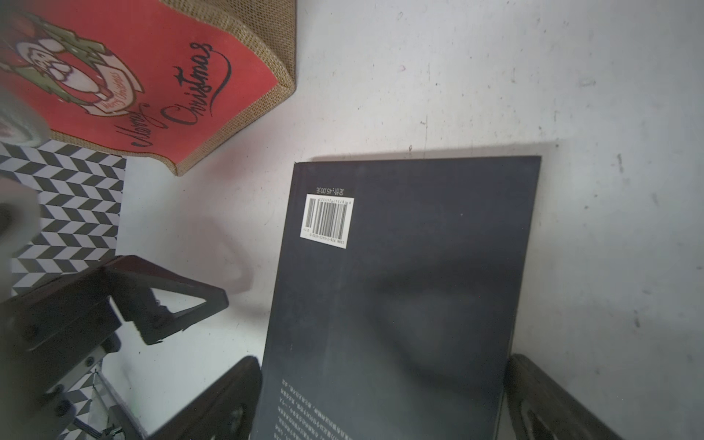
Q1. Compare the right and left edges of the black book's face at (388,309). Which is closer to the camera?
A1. the right edge

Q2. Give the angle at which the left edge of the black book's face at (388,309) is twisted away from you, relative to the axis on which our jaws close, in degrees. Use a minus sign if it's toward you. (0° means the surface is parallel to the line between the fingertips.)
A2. 35

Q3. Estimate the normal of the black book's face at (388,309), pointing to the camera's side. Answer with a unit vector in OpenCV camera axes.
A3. x=-0.62, y=-0.16, z=-0.77

